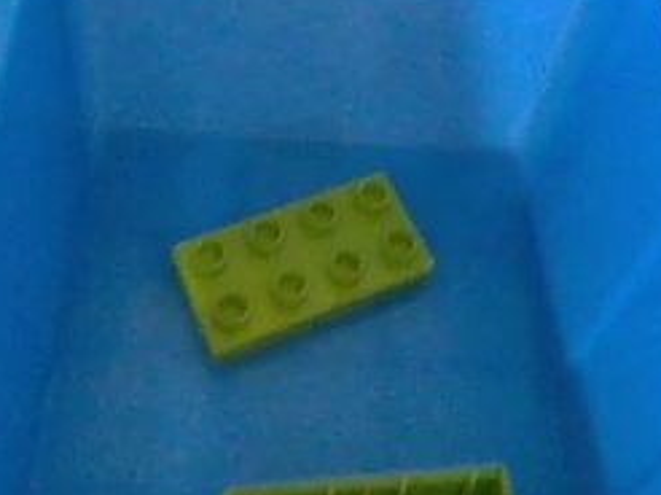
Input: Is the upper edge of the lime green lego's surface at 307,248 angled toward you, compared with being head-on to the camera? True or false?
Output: False.
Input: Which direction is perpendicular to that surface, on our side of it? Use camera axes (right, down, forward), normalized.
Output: x=0.08, y=-0.41, z=-0.91
